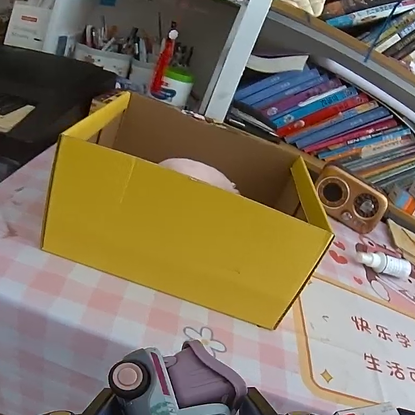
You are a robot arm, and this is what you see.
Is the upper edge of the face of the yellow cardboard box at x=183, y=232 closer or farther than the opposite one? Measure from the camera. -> closer
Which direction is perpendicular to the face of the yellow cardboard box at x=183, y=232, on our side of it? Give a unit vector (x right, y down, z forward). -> x=-0.08, y=0.43, z=-0.90
